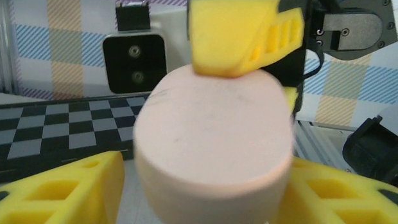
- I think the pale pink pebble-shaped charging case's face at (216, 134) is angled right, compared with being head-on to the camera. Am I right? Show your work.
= Normal (right, down, forward): [0.08, -0.74, -0.67]
Result: Yes
